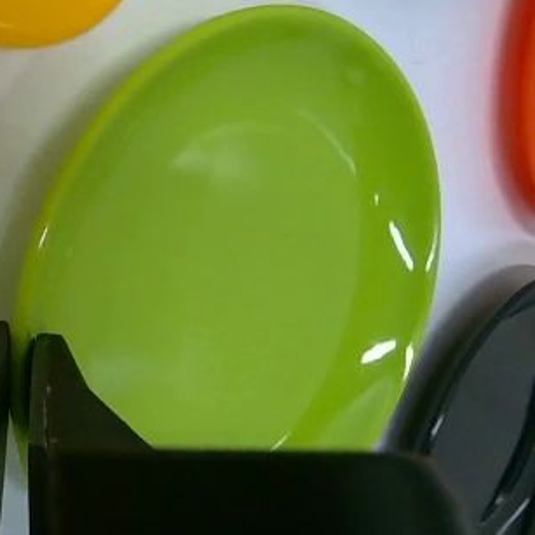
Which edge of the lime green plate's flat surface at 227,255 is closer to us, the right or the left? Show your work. Normal (right, down, forward): [0.72, 0.24, -0.65]
Result: Left
